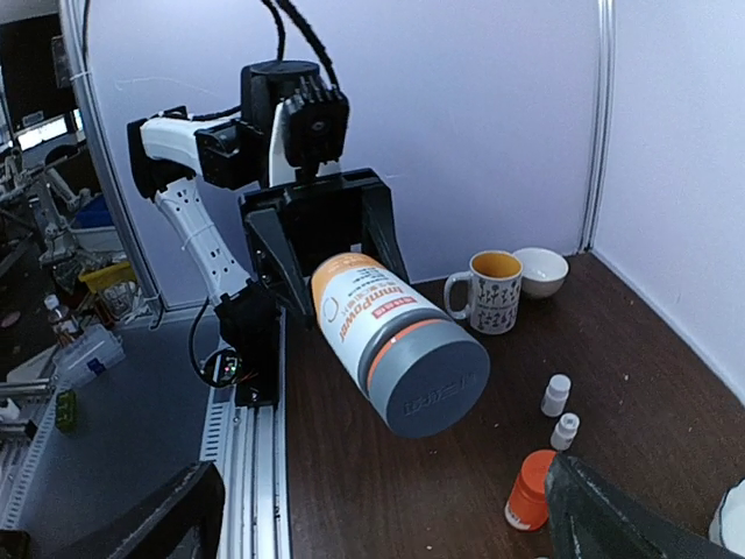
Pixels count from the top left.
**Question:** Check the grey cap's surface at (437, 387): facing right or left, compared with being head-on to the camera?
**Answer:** right

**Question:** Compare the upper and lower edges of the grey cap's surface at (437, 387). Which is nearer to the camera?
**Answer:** the upper edge

